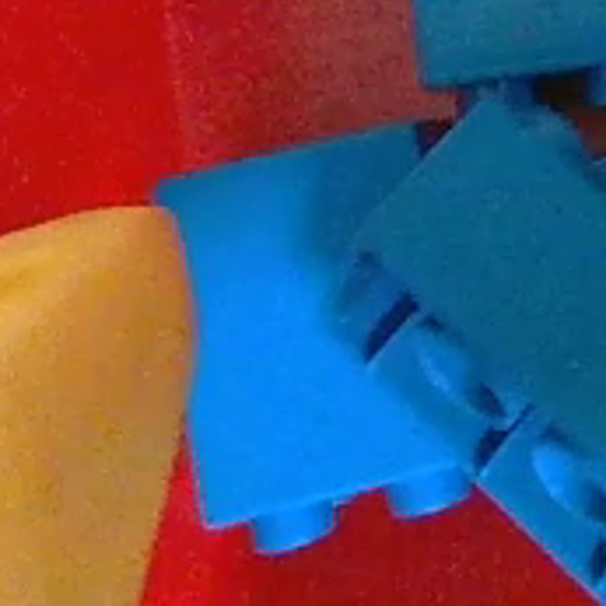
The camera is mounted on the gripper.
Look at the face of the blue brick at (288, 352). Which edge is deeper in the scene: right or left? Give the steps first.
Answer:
Normal (right, down, forward): (-0.22, 0.13, -0.97)
Result: left
